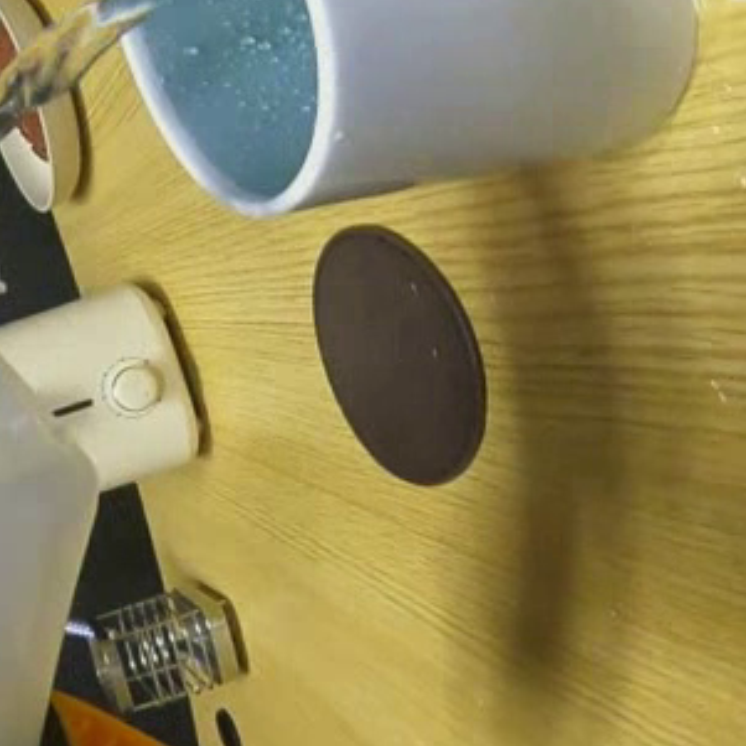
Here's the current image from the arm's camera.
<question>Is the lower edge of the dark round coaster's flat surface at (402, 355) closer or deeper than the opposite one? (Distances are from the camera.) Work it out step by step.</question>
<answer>Normal (right, down, forward): x=-0.83, y=0.29, z=-0.48
Result: Deeper</answer>
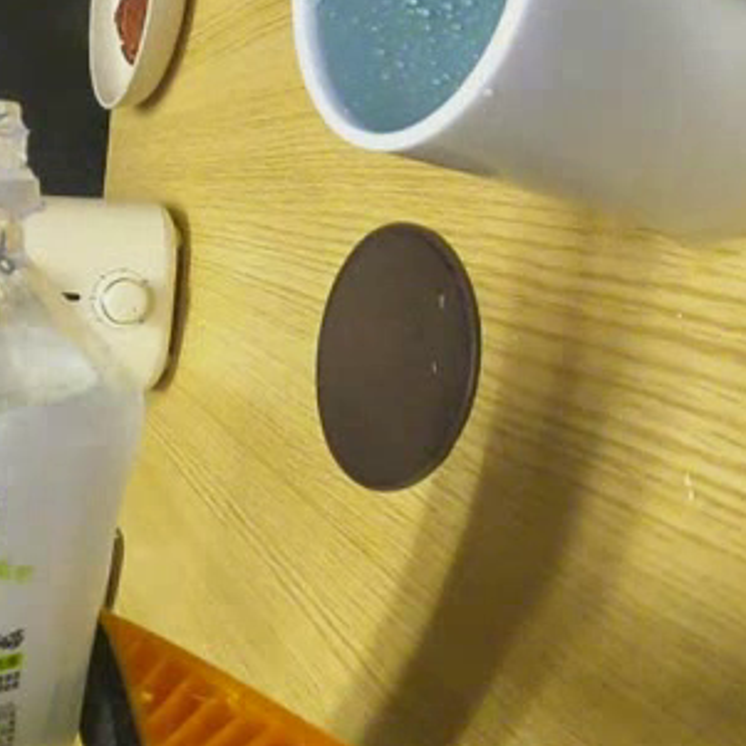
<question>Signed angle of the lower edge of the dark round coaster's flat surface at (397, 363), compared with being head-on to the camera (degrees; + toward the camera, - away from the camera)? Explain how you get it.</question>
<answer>Normal (right, down, forward): x=-0.85, y=-0.06, z=-0.53
Result: 6</answer>
